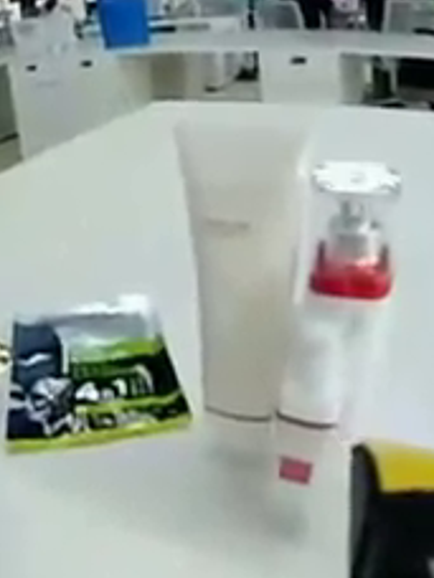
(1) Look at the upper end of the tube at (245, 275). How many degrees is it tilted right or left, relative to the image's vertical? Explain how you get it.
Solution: Ends: upper (248, 123); lower (233, 426)
Result: 3 degrees right.
